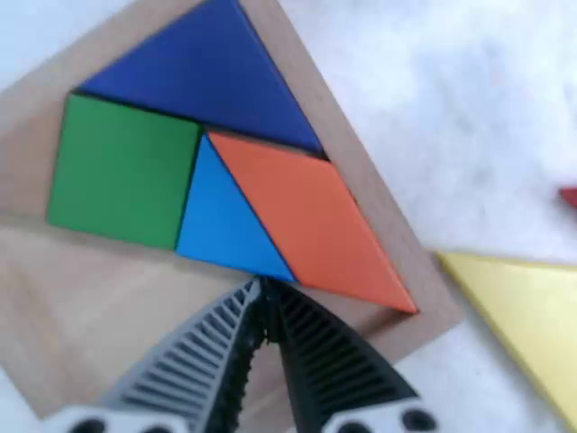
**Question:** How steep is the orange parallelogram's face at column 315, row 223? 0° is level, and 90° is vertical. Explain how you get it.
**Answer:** Normal (right, down, forward): [0.02, 0.10, -0.99]
Up: [0.02, 0.08, -1.00]
Result: 1 degree

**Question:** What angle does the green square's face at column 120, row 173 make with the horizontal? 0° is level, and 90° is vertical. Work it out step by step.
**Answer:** Normal (right, down, forward): [0.01, 0.11, -0.99]
Up: [0.02, 0.08, -1.00]
Result: 2 degrees

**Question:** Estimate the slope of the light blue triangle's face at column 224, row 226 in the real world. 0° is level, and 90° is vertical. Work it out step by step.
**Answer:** Normal (right, down, forward): [0.00, 0.11, -0.99]
Up: [0.02, 0.08, -1.00]
Result: 2 degrees

